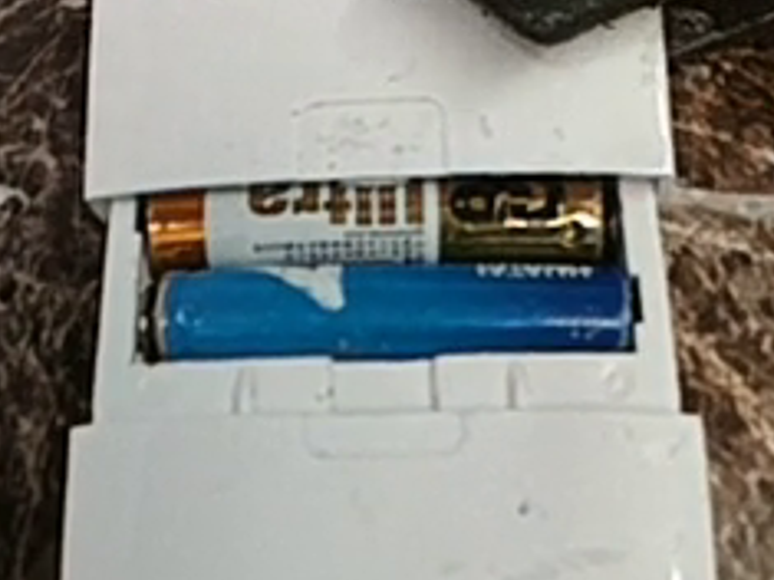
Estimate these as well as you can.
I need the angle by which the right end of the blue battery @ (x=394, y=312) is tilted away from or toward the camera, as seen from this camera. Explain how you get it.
Ends: right (x=634, y=311); left (x=155, y=322)
Axis, left to right (right, down, forward): [1.00, -0.03, -0.02]
Result: 1° toward
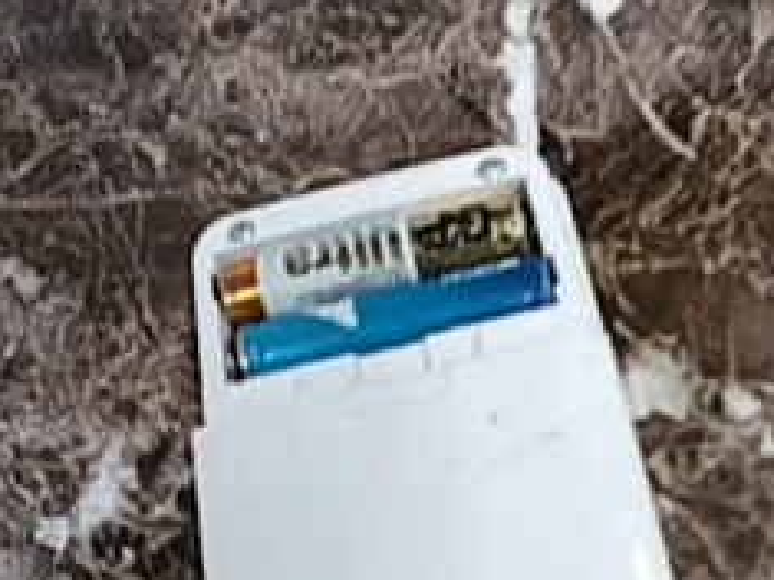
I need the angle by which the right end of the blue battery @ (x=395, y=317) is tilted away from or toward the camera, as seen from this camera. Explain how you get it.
Ends: right (x=555, y=281); left (x=236, y=355)
Axis, left to right (right, down, forward): [0.97, -0.23, -0.09]
Result: 5° toward
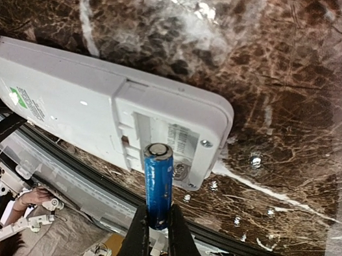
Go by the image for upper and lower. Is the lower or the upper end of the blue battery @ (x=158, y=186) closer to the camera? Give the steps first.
Ends: lower (x=158, y=229); upper (x=158, y=143)
Axis, upper to lower (right, down, forward): [-0.02, 0.86, 0.51]
Result: upper
